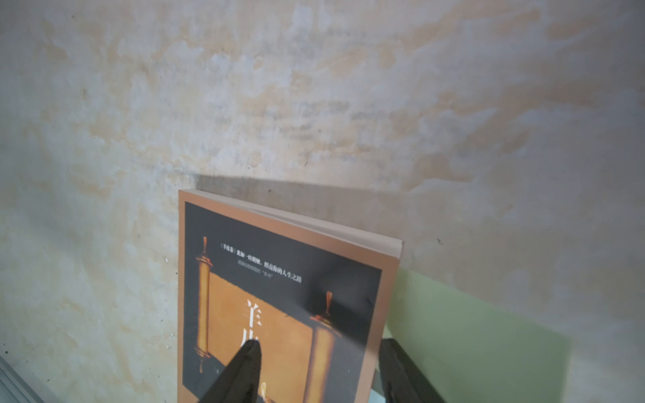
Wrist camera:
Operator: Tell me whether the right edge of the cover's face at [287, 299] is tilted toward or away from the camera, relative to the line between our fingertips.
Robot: Toward the camera
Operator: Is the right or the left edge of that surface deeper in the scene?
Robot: The left edge
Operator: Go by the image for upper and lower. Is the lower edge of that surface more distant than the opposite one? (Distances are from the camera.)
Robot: Yes
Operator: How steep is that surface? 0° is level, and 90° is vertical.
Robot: 4°
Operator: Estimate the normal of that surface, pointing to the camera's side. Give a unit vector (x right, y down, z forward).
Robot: [-0.43, 0.12, -0.90]
